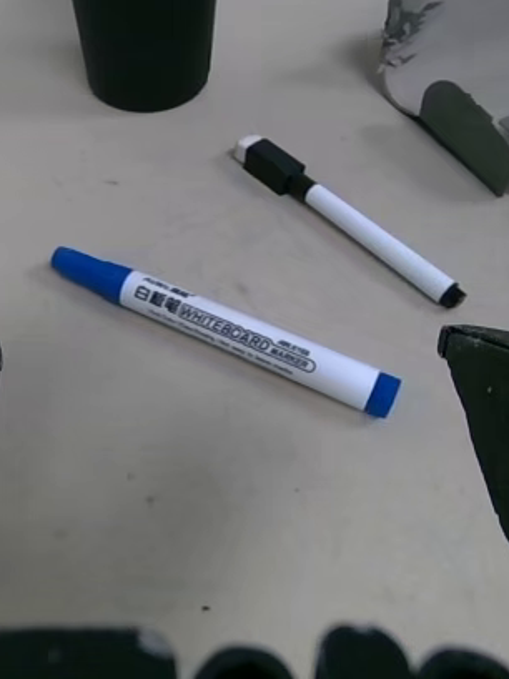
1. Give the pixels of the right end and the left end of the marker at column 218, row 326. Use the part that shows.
column 393, row 401 and column 53, row 254
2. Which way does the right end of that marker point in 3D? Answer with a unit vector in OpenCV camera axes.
(0.90, 0.39, -0.17)
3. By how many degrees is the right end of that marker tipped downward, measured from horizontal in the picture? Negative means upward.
24
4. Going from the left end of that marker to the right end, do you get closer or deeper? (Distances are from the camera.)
closer
